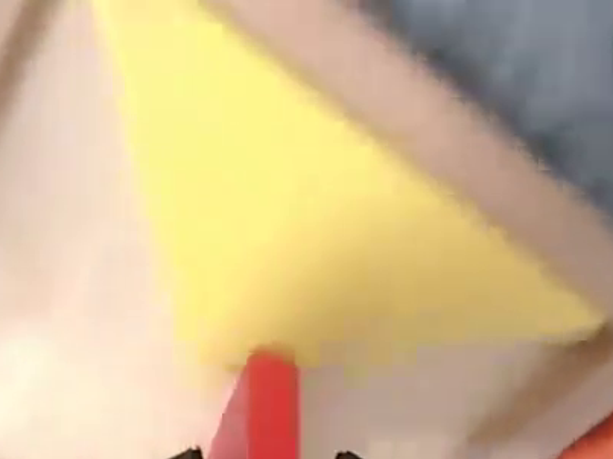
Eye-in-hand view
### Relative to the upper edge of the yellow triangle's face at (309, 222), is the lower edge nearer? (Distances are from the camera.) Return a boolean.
False

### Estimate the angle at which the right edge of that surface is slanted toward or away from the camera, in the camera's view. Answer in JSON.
{"direction": "toward", "degrees": 3}

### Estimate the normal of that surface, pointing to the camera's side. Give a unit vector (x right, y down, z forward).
[-0.06, 0.43, -0.90]

